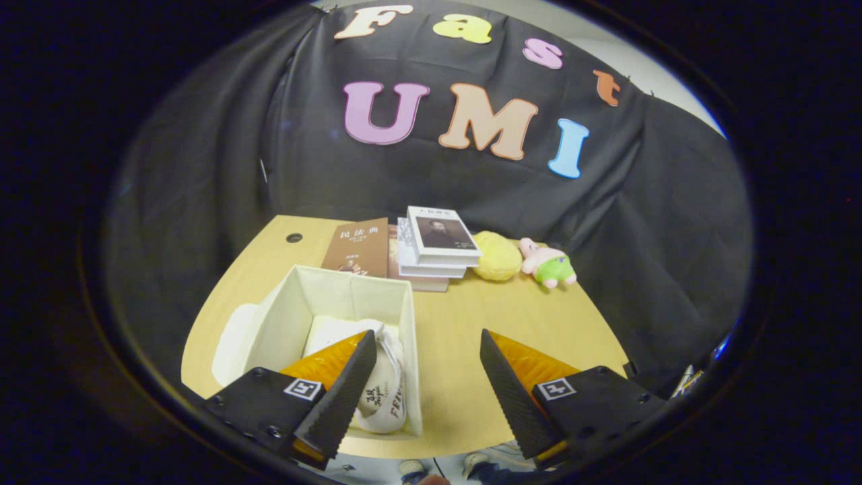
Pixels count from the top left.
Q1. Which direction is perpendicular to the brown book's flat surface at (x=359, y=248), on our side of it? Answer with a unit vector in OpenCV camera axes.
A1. [-0.07, -0.82, -0.57]

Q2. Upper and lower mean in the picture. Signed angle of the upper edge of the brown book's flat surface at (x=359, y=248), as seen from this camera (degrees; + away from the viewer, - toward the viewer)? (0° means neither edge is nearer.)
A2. 56

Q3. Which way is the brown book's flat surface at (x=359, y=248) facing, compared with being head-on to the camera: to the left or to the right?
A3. to the left

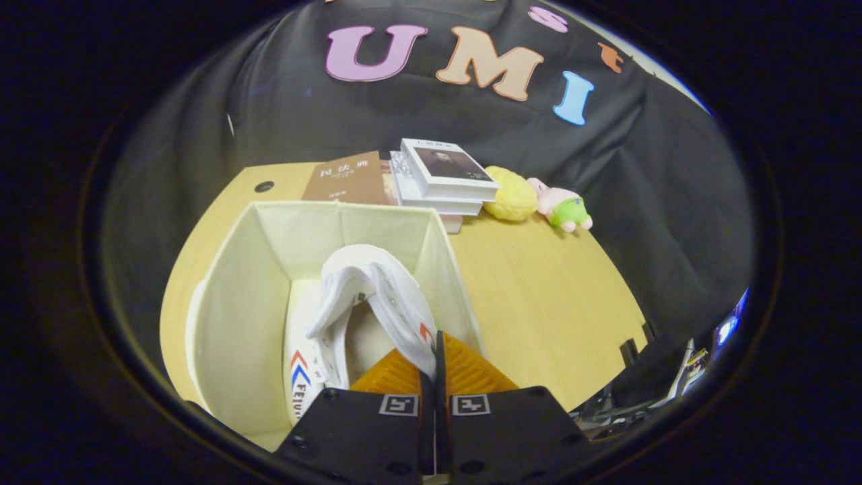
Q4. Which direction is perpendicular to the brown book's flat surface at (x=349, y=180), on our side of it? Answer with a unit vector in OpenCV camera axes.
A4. [-0.04, -0.65, -0.76]

